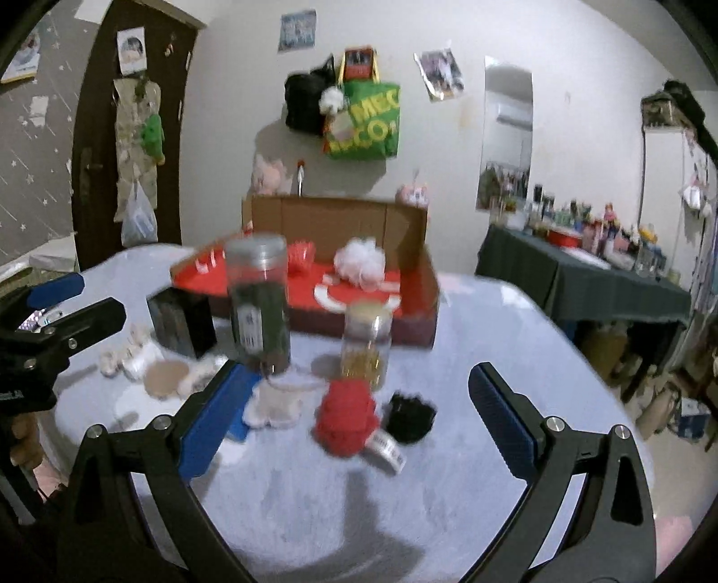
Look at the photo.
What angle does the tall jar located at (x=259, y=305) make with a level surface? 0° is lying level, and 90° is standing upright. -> 86°.
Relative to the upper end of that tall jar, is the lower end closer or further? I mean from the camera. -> Further.
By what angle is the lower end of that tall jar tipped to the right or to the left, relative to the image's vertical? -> 4° right.
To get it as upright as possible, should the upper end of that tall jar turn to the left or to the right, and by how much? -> Turn it 1° left.
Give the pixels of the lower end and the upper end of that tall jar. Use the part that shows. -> (x=267, y=375) and (x=256, y=235)
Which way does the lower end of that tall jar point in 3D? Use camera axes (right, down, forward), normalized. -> x=-0.07, y=0.94, z=0.34
